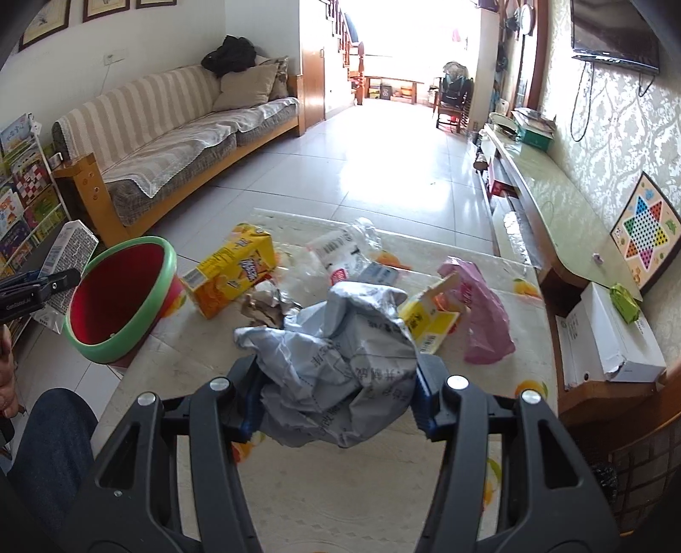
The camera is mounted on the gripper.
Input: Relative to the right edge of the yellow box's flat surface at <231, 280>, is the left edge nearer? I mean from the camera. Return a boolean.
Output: True
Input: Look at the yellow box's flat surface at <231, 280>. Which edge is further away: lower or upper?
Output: Lower
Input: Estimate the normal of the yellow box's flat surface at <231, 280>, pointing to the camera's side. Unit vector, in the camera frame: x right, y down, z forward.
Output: (0.80, 0.44, -0.40)
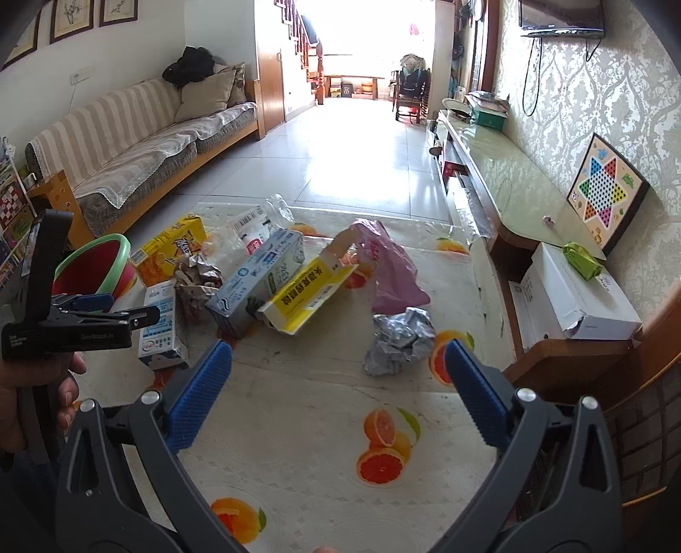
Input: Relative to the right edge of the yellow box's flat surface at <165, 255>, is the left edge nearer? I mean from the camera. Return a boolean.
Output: True
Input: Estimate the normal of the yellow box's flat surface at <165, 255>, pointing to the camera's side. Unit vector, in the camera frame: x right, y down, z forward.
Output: (0.87, 0.36, -0.33)
